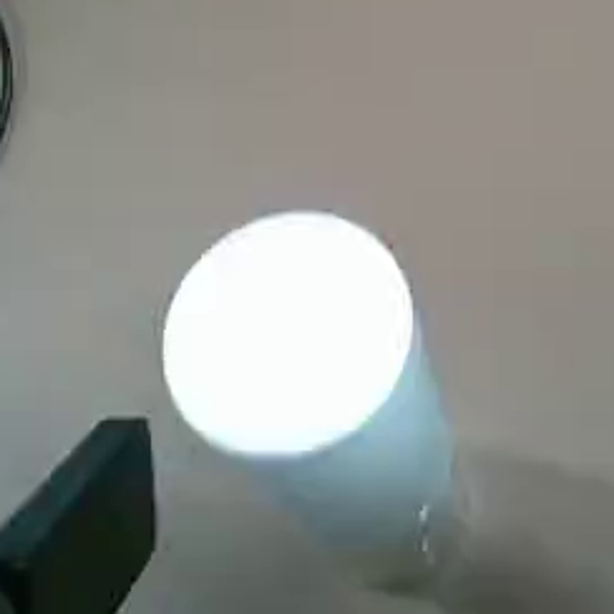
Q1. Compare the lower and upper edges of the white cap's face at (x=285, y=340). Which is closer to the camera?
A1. The lower edge

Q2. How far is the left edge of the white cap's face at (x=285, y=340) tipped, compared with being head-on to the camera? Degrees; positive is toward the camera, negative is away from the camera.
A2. -14

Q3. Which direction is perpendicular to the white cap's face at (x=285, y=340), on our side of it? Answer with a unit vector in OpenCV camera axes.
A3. [-0.21, -0.39, -0.90]

